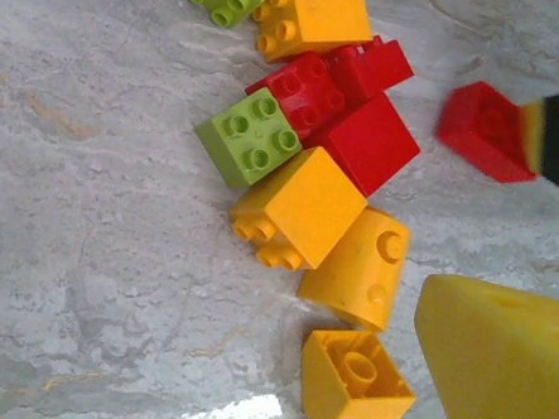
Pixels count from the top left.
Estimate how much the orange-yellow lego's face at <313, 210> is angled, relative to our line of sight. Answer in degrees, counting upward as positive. 4
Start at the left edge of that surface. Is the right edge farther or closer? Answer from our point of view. Farther
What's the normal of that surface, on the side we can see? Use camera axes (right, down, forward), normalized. (0.51, -0.06, -0.86)
